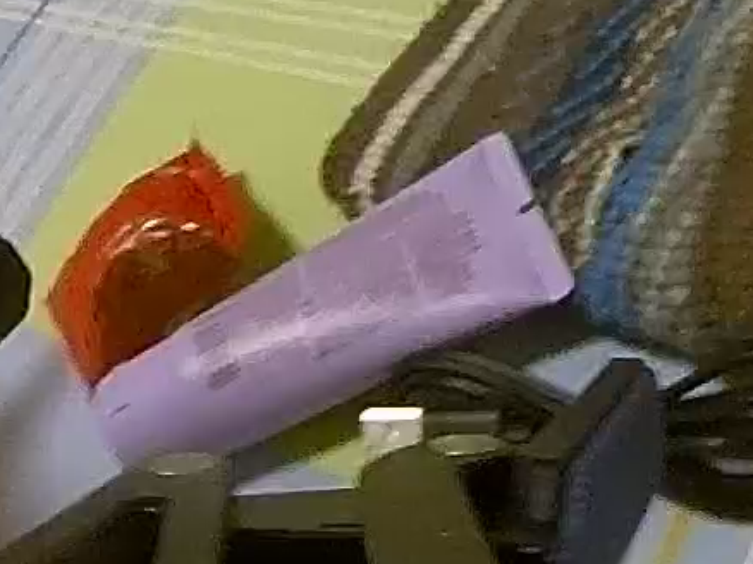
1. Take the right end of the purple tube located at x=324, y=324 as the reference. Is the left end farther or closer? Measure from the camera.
Farther.
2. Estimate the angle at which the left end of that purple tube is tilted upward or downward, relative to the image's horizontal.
28° down.
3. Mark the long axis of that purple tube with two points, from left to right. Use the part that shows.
x=109, y=442 and x=543, y=207
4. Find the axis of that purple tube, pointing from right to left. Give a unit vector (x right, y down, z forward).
x=-0.88, y=0.47, z=0.12
